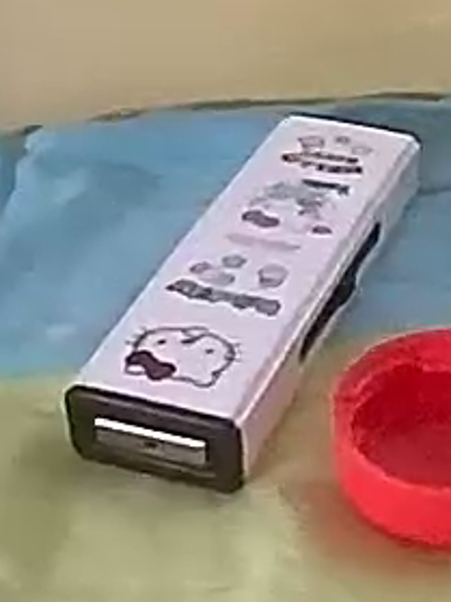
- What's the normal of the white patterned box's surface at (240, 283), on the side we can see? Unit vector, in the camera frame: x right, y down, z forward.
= (-0.05, -0.81, -0.59)
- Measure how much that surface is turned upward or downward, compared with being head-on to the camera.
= up by 55°
